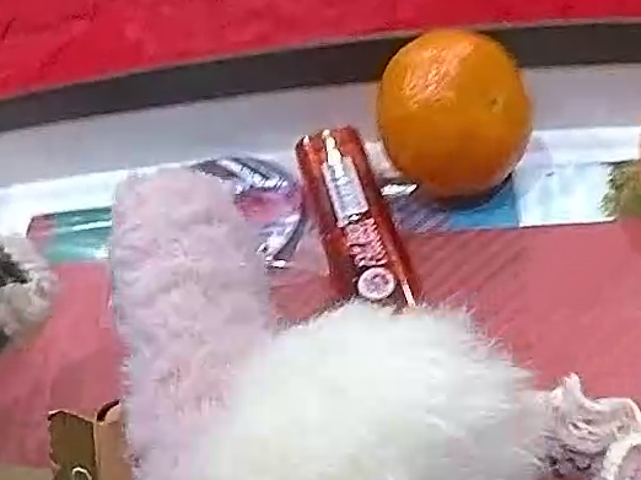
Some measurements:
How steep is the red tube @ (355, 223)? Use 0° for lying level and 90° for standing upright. 4°
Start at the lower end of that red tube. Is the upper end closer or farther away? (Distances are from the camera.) Farther away
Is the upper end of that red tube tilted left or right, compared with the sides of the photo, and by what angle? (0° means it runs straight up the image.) Left by 21°
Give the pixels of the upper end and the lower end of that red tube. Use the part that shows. (318, 131) and (390, 316)
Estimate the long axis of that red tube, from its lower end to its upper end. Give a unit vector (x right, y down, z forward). [-0.26, -0.74, 0.62]
